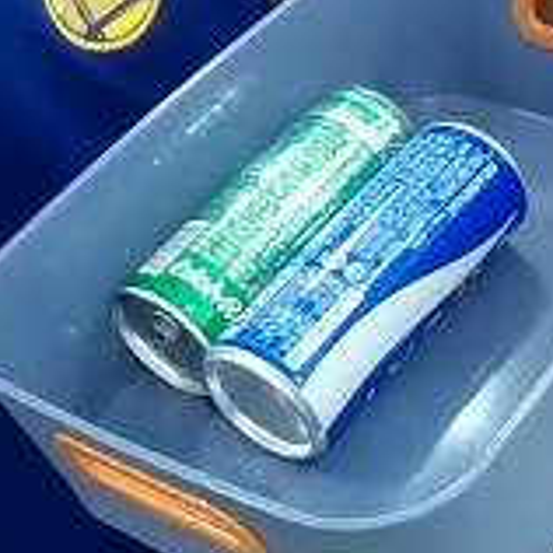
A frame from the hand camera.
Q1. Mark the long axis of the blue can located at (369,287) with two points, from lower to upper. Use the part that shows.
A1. (247,436) and (493,141)

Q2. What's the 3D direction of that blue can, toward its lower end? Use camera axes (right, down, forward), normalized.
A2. [-0.57, 0.67, -0.47]

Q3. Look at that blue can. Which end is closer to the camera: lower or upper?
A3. lower

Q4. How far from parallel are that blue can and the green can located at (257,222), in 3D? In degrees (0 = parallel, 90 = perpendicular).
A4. 2°

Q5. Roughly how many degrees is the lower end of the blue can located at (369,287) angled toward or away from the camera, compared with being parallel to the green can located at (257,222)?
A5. 0°

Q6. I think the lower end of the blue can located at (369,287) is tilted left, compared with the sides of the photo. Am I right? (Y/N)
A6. Y

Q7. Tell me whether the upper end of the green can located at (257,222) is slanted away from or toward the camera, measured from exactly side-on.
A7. away

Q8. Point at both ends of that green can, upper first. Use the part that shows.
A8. (385,95) and (133,353)

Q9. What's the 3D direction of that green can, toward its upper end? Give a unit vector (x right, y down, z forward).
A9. [0.60, -0.65, 0.47]

